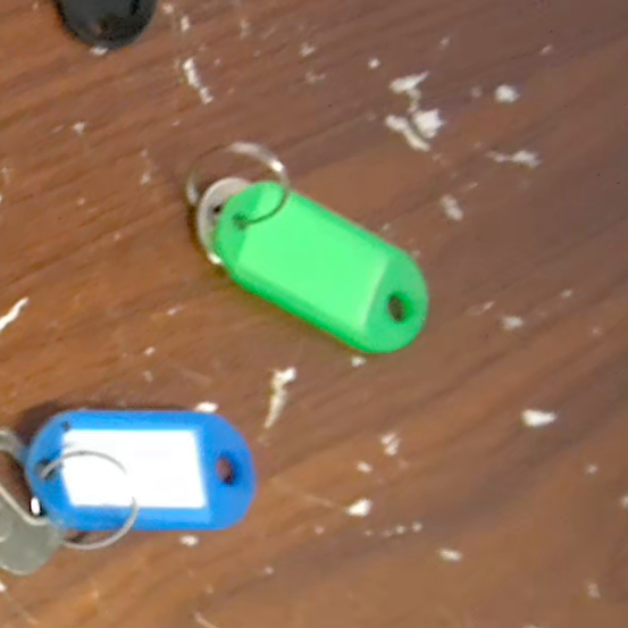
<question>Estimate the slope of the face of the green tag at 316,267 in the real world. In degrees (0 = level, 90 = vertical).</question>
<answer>4°.</answer>
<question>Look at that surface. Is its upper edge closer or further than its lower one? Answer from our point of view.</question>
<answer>Further.</answer>
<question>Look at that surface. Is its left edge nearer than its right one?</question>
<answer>Yes.</answer>
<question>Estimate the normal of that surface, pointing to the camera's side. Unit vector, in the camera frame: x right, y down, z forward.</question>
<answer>(0.71, -0.21, -0.67)</answer>
